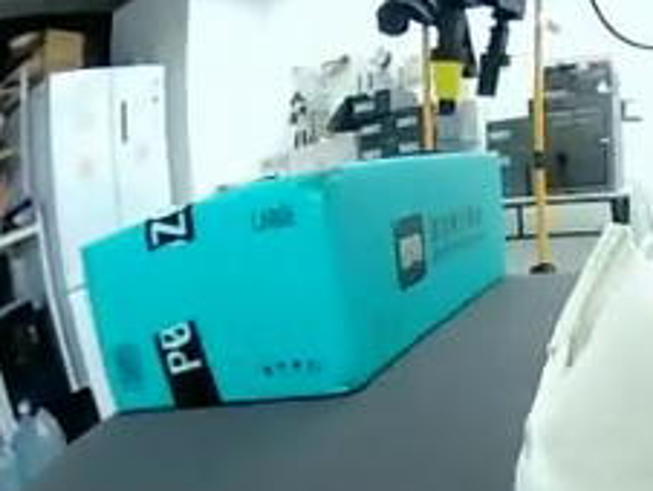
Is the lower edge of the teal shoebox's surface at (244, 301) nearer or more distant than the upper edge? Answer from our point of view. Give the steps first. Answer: Normal (right, down, forward): [-0.50, 0.18, -0.85]
Result: More distant
